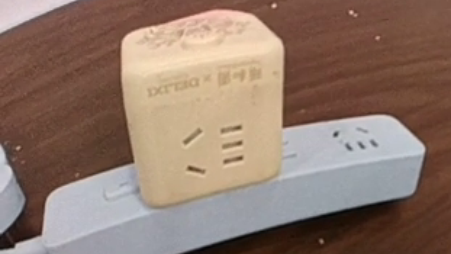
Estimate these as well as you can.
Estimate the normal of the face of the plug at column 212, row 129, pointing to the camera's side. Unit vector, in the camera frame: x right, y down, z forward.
x=0.21, y=0.41, z=-0.89
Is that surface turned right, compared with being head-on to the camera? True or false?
True.
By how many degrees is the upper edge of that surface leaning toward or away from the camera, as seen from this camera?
25 degrees toward the camera.
